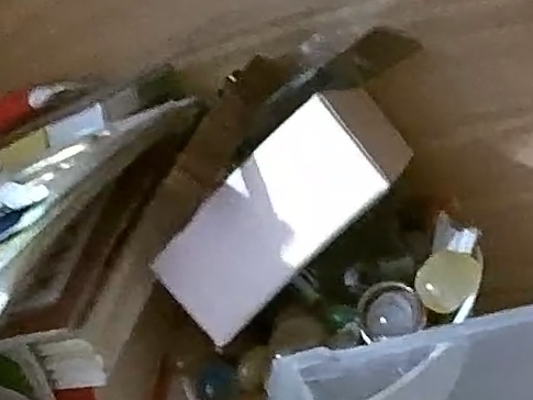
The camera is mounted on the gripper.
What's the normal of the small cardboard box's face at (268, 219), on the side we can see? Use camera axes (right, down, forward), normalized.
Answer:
(-0.24, 0.21, -0.95)
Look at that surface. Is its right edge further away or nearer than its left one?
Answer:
Nearer.
